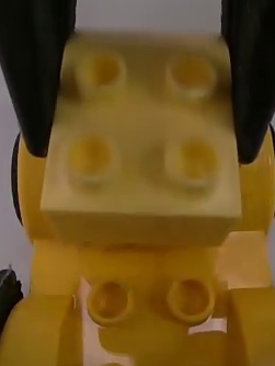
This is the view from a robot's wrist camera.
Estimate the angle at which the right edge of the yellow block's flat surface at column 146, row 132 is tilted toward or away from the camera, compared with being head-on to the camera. Away from the camera by 1°
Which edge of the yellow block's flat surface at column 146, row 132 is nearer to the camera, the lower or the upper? The lower edge
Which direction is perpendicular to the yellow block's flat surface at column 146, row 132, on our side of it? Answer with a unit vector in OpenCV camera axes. [-0.01, -0.25, -0.97]
